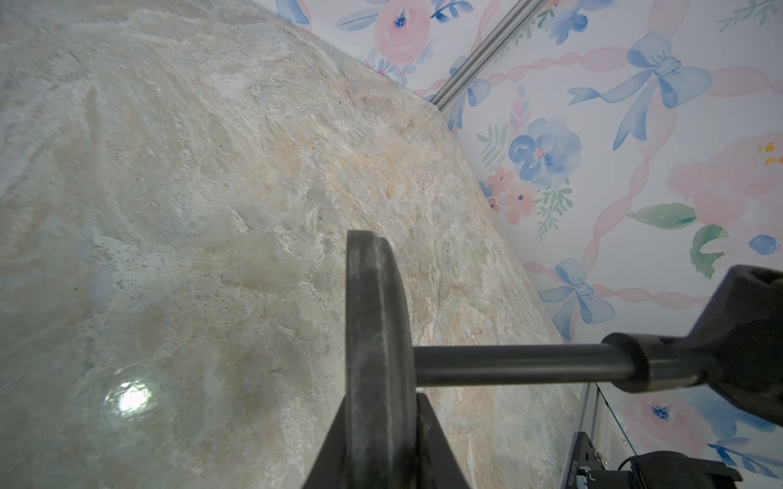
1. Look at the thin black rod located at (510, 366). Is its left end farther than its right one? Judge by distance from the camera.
nope
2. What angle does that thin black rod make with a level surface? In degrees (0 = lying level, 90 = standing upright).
35°
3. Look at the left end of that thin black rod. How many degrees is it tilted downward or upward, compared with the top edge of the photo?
downward by 2°
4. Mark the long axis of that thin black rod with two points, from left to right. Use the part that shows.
(414, 369) and (633, 362)
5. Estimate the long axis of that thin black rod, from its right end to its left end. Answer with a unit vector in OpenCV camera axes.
x=-0.99, y=-0.01, z=-0.11
